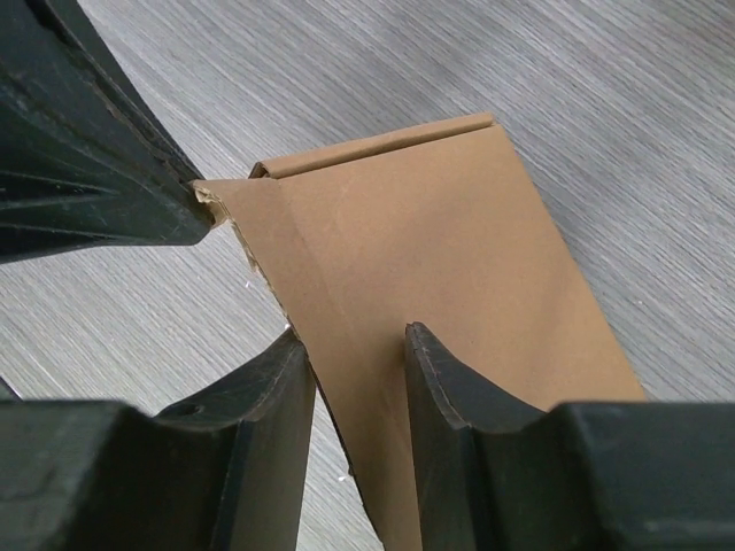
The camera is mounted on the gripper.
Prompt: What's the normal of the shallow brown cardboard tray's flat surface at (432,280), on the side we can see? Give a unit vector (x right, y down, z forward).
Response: (0.50, -0.31, -0.81)

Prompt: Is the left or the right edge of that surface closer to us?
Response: Left

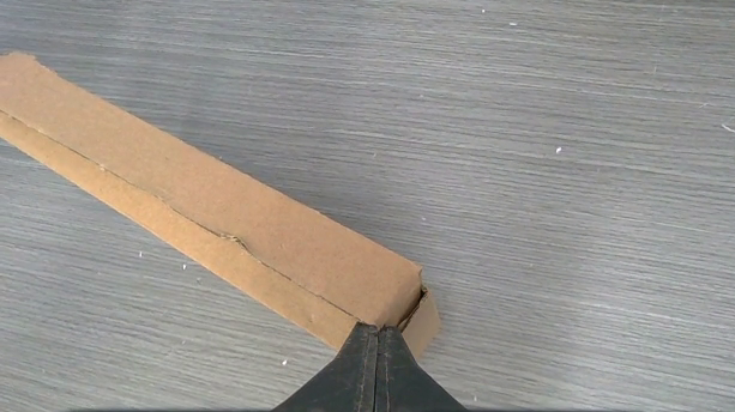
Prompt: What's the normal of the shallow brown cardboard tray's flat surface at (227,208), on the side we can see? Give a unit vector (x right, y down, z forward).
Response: (0.05, -0.67, -0.74)

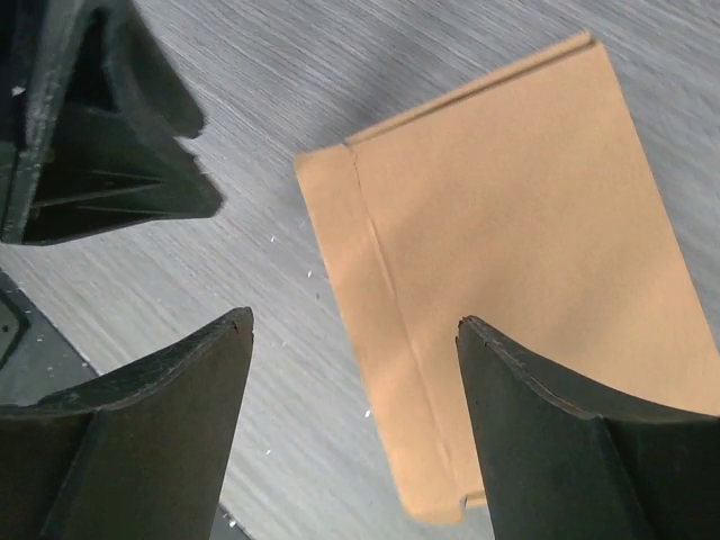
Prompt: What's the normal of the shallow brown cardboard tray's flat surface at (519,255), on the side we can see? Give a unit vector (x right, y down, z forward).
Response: (-0.29, 0.04, -0.96)

